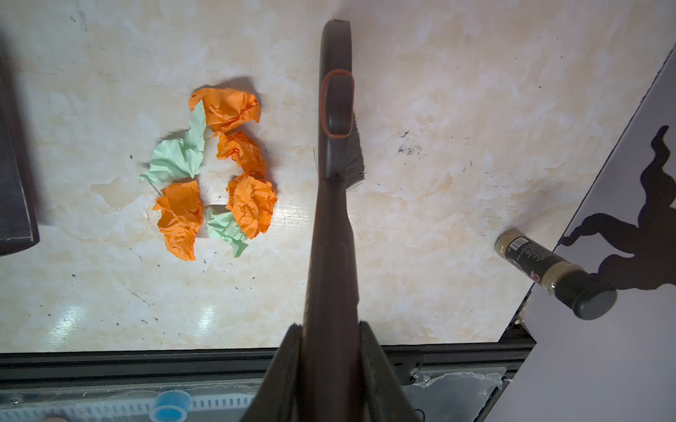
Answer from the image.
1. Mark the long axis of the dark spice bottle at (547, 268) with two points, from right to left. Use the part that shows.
(607, 311) and (500, 235)
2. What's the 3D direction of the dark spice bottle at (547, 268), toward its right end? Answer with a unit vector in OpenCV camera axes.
[0.18, 0.44, -0.88]
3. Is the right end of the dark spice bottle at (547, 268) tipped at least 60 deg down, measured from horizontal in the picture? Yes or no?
no
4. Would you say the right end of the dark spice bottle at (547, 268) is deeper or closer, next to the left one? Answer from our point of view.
closer
